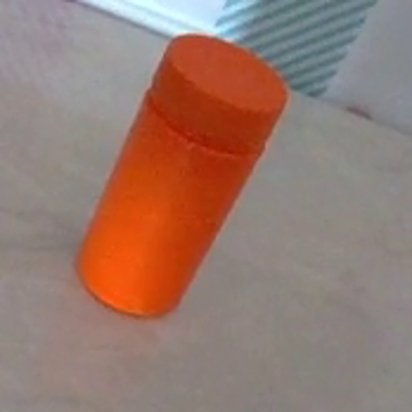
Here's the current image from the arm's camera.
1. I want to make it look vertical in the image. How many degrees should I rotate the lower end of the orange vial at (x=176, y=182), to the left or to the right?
turn it right by 26 degrees
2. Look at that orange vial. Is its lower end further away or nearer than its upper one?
further away
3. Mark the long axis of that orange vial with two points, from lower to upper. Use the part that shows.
(x=115, y=308) and (x=241, y=47)
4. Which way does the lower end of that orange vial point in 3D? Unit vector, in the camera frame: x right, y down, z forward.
x=-0.40, y=0.78, z=0.48
